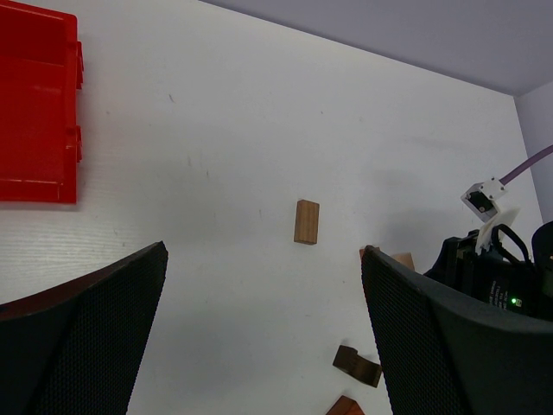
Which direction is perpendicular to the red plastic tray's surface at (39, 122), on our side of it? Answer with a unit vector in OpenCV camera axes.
x=0.43, y=-0.21, z=-0.88
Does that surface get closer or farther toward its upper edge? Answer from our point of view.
Farther
